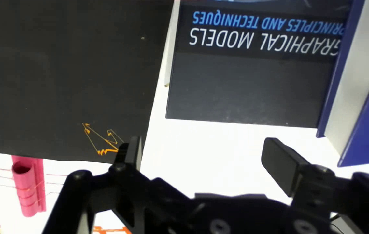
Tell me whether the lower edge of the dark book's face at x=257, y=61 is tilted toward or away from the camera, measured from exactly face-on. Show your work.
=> Normal (right, down, forward): (0.06, 0.69, -0.72)
Result: Away.
